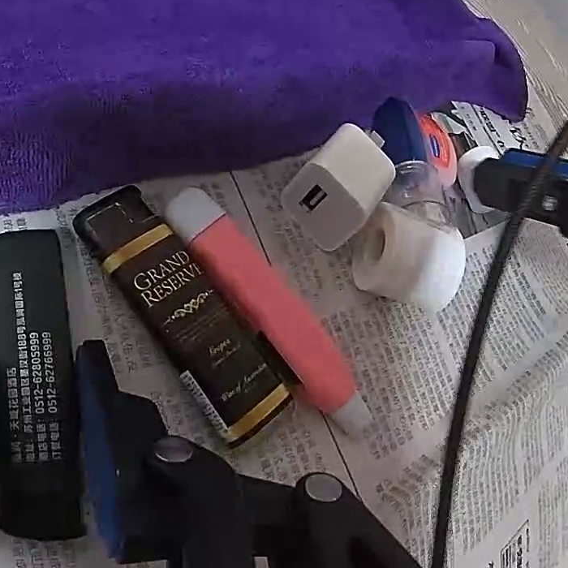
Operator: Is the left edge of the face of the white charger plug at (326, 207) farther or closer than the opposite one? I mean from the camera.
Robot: Farther.
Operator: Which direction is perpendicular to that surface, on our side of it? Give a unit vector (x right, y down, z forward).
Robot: [-0.56, 0.54, -0.62]
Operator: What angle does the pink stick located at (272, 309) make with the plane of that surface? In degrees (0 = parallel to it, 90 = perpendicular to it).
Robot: 2 deg.
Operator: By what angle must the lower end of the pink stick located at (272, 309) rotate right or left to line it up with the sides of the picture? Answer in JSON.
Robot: {"turn": "left", "degrees": 38}
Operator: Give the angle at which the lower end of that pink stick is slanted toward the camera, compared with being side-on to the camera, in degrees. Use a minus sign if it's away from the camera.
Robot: -2
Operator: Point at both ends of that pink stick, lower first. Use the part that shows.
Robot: (360, 429) and (176, 193)
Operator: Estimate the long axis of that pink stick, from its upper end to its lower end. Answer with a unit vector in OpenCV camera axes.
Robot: [0.64, 0.76, 0.02]
